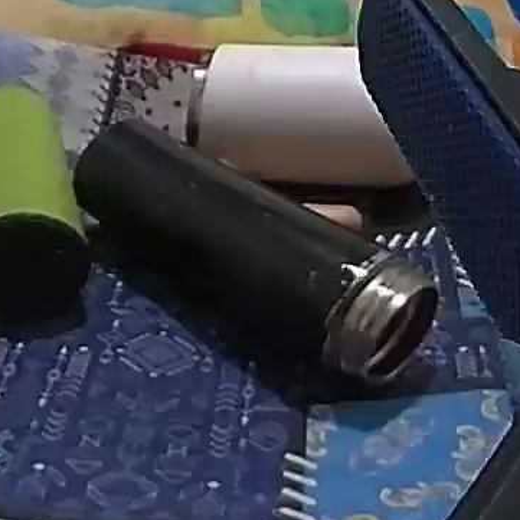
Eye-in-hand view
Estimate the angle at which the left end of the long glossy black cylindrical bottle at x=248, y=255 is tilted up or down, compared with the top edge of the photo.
31 degrees up

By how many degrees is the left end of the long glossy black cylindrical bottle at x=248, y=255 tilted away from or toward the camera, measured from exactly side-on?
36 degrees away from the camera

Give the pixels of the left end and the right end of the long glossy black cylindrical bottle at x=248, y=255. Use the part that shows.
x=84, y=150 and x=415, y=349

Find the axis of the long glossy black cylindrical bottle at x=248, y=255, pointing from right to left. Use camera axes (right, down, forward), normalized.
(-0.70, -0.46, 0.54)

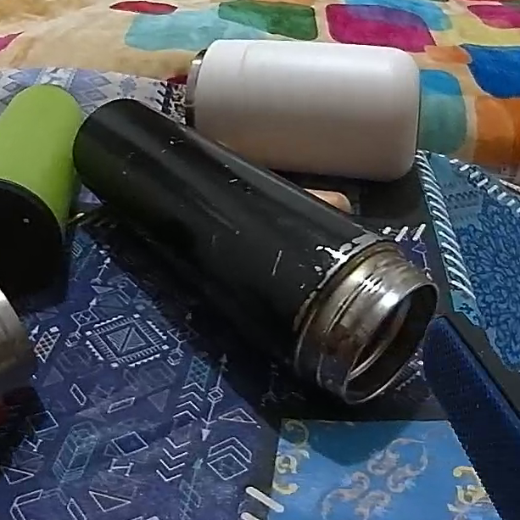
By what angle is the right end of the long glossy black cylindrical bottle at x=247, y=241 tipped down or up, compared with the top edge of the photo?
37 degrees down

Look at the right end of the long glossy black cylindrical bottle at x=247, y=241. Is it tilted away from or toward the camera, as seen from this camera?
Toward the camera

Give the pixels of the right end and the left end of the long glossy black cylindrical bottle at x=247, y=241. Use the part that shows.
x=409, y=361 and x=86, y=119

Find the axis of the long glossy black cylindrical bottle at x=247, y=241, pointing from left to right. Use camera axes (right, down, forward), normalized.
(0.64, 0.49, -0.59)

